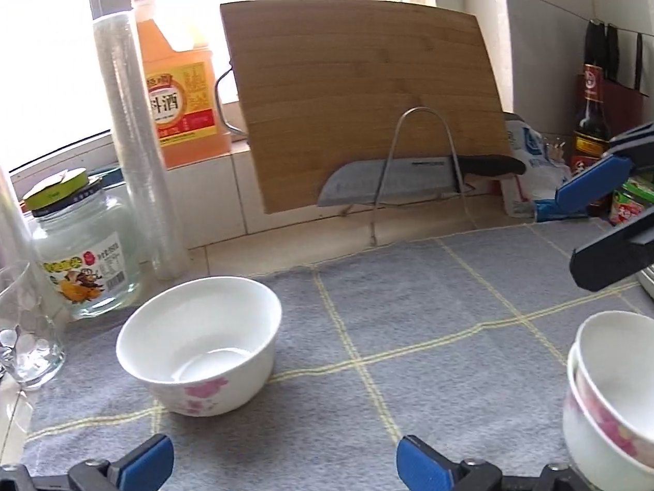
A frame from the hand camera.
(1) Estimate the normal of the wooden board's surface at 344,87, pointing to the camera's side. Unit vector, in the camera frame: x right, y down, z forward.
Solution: (0.34, 0.07, -0.94)
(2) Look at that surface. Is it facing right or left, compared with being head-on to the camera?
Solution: Right.
